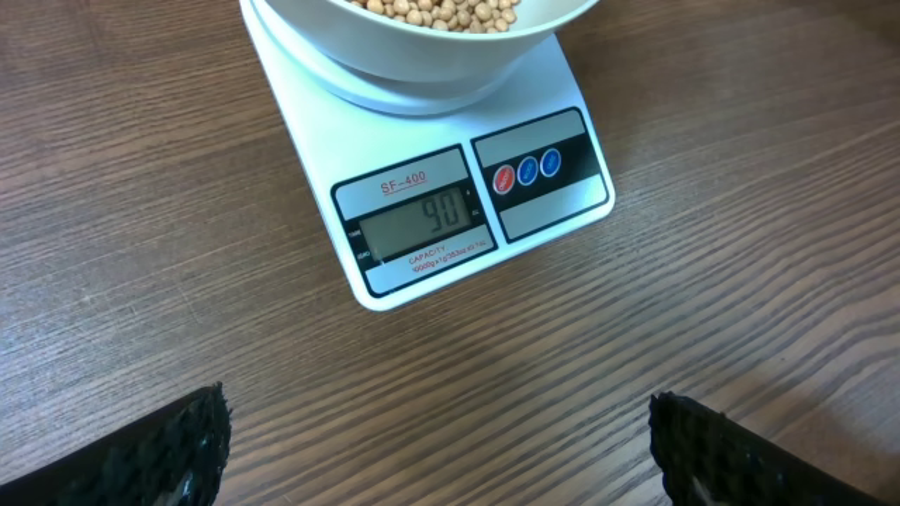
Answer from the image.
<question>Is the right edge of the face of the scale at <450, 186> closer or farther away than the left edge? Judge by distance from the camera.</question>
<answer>Farther away.</answer>
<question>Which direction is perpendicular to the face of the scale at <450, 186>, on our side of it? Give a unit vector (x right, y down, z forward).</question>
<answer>x=0.30, y=-0.04, z=-0.95</answer>
